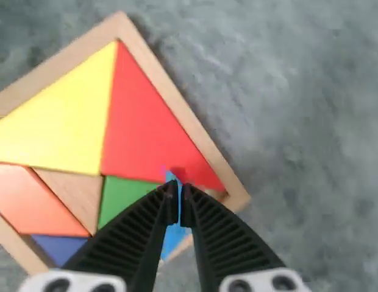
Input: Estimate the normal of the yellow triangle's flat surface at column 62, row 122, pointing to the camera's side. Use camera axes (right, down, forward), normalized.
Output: [0.15, 0.07, -0.99]
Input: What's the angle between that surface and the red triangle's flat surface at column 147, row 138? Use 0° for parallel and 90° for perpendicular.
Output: 1 degree
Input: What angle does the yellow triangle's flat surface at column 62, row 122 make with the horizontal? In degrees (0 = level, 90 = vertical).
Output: 4 degrees
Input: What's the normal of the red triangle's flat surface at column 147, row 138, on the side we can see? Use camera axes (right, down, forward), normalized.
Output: [0.13, 0.06, -0.99]
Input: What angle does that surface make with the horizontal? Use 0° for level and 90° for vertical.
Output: 4 degrees
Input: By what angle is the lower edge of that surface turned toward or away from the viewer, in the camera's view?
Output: away by 2 degrees
